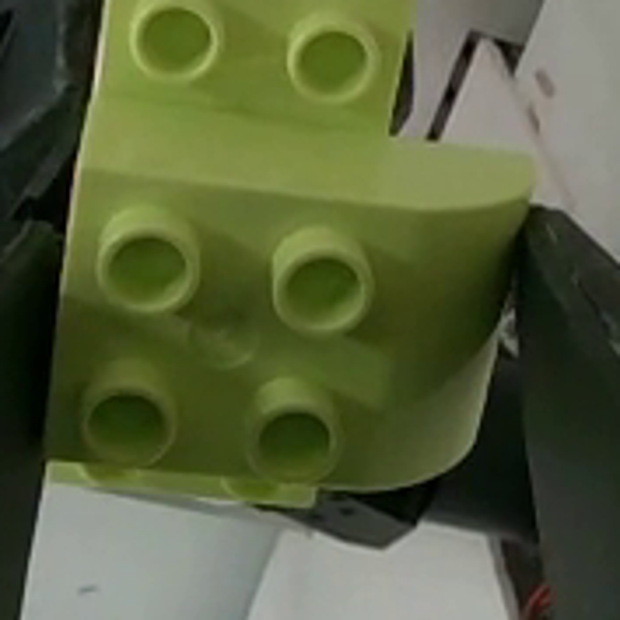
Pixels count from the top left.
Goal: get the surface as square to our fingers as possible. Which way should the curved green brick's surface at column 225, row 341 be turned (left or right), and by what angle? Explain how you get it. Normal (right, down, forward): x=0.07, y=0.42, z=-0.90
Fingers: x=0.01, y=-0.87, z=0.50
Result: turn it 6° left
